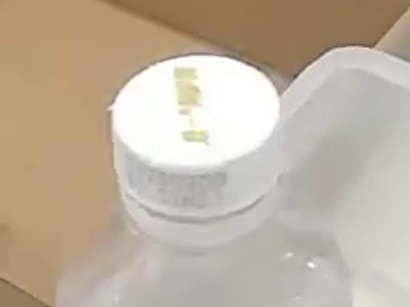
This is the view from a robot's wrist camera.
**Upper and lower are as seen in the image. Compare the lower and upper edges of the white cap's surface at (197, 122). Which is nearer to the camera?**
The lower edge

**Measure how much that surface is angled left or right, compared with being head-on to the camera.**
Left by 3°

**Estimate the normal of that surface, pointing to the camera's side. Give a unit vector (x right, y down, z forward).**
x=-0.02, y=-0.74, z=-0.67

